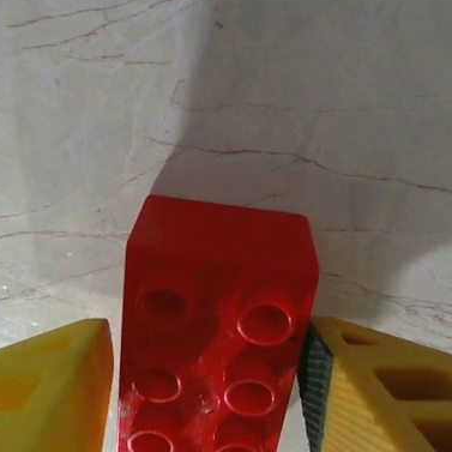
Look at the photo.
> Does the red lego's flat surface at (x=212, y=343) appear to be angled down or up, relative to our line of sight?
Down.
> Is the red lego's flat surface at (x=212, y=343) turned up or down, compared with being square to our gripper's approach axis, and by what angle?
7 degrees up.
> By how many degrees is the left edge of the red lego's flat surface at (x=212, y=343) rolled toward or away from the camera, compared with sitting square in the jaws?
2 degrees away from the camera.
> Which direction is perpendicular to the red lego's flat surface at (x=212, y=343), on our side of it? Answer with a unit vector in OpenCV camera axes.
(0.01, 0.45, -0.89)
